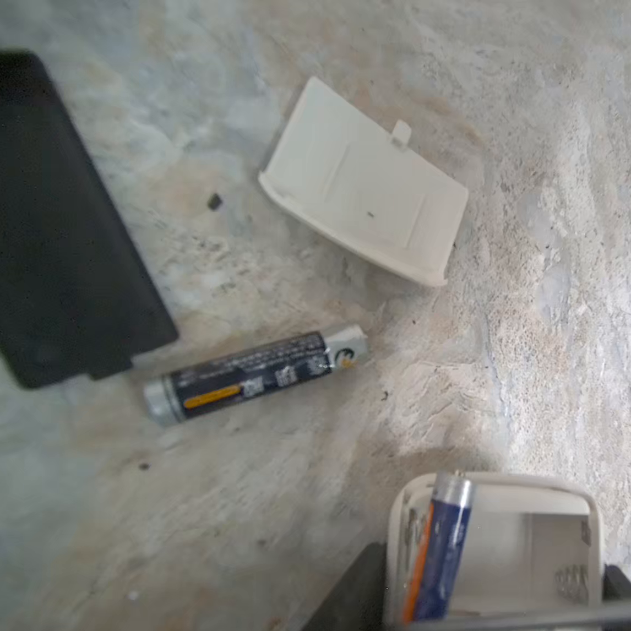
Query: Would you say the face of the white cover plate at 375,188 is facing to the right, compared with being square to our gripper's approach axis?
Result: Yep
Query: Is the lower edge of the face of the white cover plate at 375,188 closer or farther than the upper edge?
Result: Closer
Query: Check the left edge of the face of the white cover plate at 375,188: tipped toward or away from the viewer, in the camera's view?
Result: Toward the viewer
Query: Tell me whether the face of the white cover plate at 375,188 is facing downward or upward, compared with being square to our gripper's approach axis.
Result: Upward
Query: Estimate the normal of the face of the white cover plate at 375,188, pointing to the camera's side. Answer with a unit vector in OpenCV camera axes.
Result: x=0.15, y=-0.13, z=-0.98
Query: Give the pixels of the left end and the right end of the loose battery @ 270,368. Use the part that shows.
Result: 147,407 and 366,337
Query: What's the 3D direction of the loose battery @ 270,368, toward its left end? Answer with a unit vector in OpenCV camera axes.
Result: x=-0.95, y=0.27, z=-0.18
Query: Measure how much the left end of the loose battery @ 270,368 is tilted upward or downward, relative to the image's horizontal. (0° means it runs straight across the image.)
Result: Downward by 18°
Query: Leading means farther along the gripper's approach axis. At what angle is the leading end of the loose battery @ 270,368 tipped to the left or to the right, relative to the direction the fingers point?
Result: To the right by 53°
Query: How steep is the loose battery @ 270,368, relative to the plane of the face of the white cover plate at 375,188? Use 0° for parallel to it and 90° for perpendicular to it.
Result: 0°
